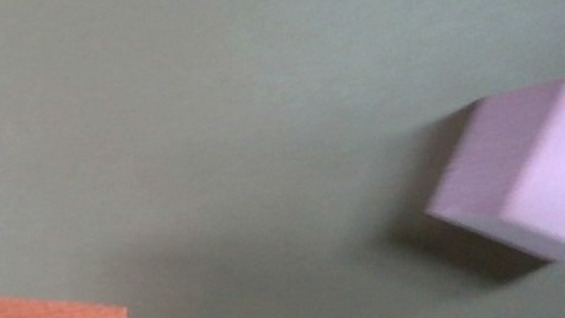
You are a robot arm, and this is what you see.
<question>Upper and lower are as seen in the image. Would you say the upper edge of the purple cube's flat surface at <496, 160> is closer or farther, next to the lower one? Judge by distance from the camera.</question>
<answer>Farther.</answer>
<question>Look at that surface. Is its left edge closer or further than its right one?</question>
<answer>Further.</answer>
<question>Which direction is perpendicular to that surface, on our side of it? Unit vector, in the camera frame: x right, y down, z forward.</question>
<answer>x=-0.89, y=-0.40, z=-0.22</answer>
